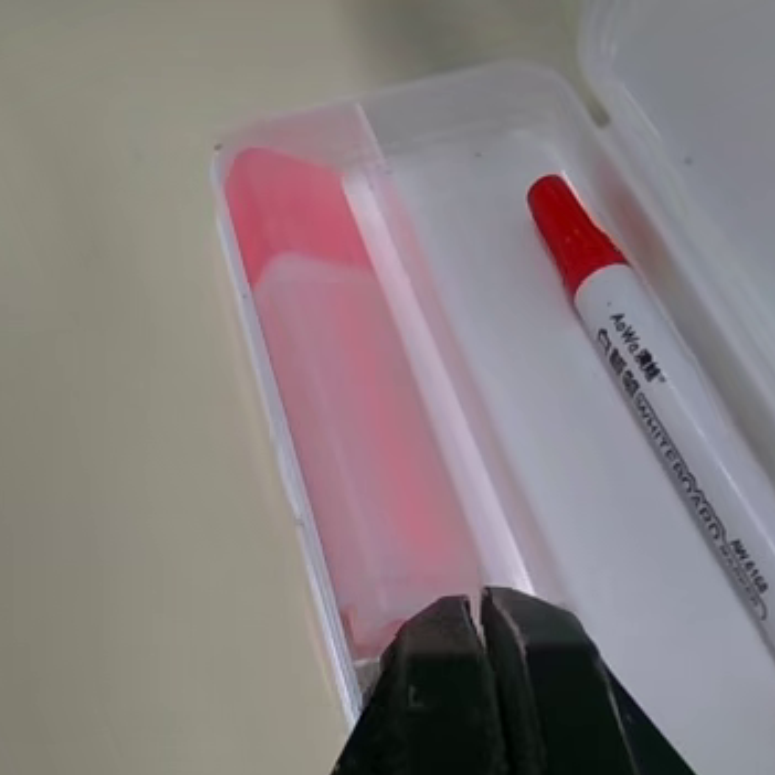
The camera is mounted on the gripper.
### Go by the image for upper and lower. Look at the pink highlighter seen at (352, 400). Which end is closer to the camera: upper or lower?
lower

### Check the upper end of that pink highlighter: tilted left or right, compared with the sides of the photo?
left

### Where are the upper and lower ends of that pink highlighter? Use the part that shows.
(266, 143) and (431, 636)

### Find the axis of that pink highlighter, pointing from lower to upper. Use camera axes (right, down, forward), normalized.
x=-0.29, y=-0.80, z=0.53

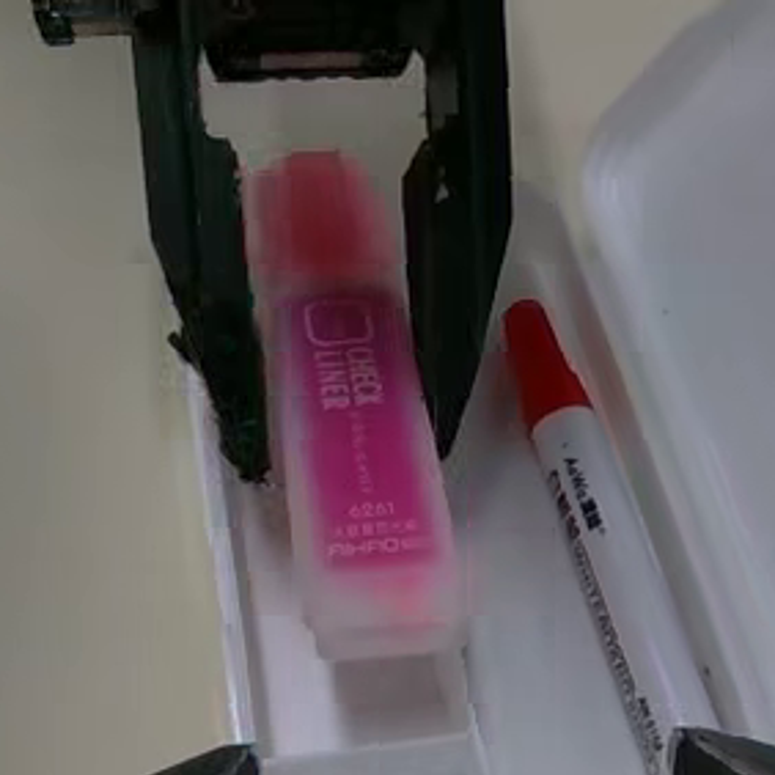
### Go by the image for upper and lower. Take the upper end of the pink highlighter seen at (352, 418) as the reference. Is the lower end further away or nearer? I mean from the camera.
nearer

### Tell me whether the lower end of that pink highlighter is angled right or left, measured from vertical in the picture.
right

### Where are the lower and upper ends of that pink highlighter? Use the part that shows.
(395, 660) and (304, 152)

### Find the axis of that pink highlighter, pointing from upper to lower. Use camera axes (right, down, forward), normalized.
x=0.16, y=0.77, z=-0.61

